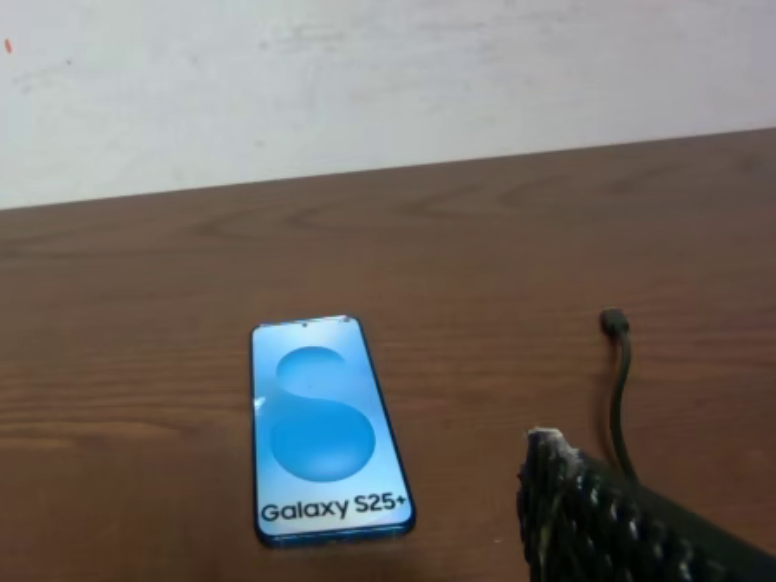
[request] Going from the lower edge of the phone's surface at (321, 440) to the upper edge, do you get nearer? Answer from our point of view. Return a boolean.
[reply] false
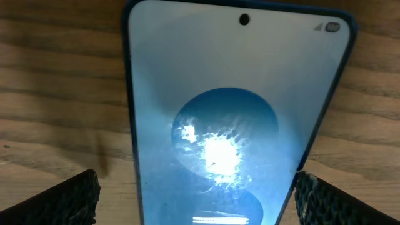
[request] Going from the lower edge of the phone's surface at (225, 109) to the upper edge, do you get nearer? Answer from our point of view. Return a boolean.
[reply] true
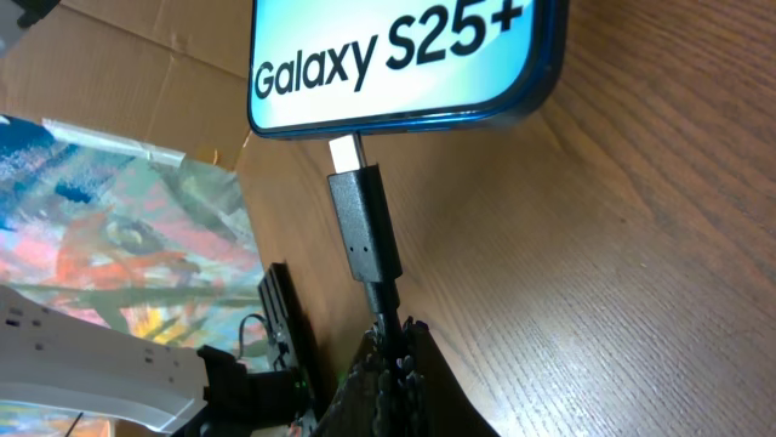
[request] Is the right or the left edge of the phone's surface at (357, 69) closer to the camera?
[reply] right
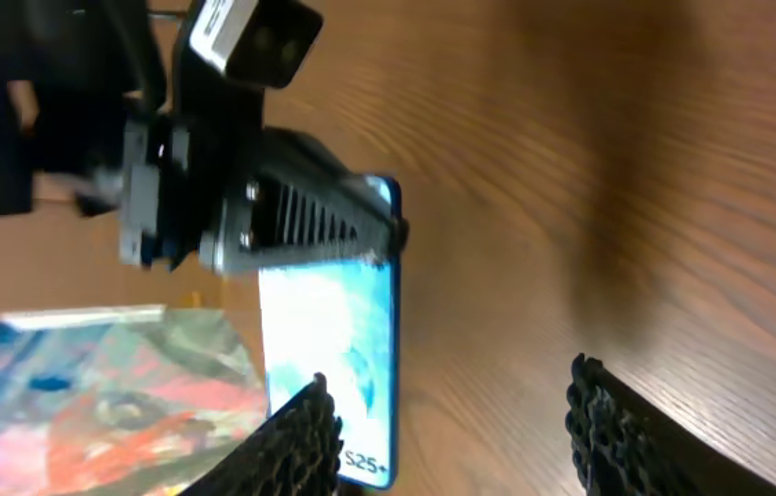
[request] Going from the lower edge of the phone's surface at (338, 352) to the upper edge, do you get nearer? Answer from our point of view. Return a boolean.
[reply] true
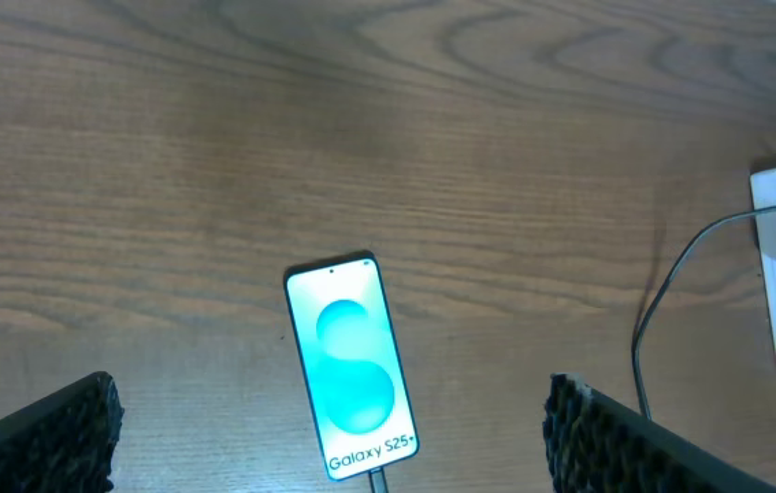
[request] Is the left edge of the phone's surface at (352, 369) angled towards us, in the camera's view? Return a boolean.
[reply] true
